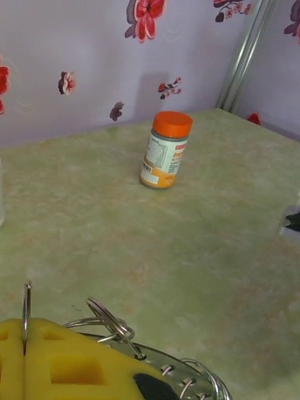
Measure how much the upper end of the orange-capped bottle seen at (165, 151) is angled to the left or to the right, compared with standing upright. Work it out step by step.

Ends: upper (176, 111); lower (155, 188)
Axis, lower to upper (right, down, forward): x=0.21, y=-0.82, z=-0.53
Up: x=0.21, y=-0.81, z=-0.54
Result: 0°

